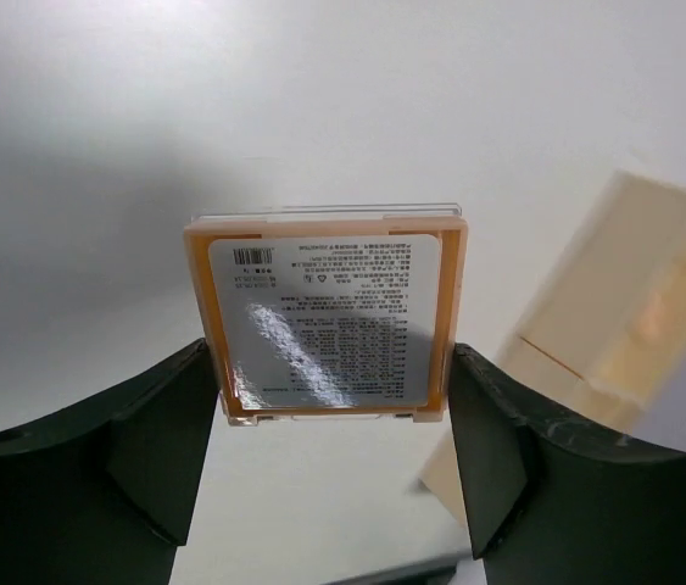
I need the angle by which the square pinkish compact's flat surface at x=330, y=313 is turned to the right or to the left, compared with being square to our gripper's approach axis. to the right by 2°
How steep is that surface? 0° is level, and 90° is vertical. 33°
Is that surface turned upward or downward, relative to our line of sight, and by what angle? downward by 34°
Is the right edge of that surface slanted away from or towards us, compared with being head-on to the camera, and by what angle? towards us by 1°
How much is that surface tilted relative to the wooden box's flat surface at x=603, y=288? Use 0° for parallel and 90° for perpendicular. 64°
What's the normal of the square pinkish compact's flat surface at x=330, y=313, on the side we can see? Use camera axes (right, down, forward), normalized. (0.01, 0.52, -0.86)
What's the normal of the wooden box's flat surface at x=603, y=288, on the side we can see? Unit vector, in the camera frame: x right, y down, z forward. (-0.67, -0.27, -0.69)
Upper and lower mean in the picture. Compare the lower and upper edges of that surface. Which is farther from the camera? the upper edge
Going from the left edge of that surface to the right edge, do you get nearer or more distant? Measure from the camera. nearer
